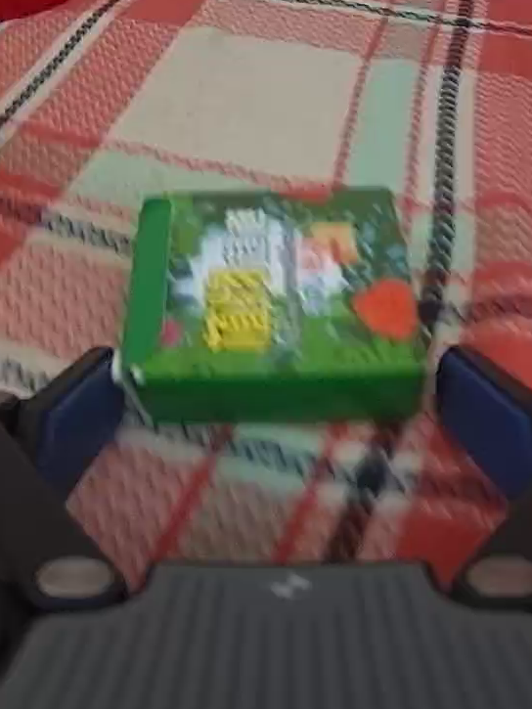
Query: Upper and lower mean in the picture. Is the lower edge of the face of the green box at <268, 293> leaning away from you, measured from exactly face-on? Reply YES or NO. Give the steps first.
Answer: Normal (right, down, forward): (-0.05, -0.56, -0.83)
Result: NO
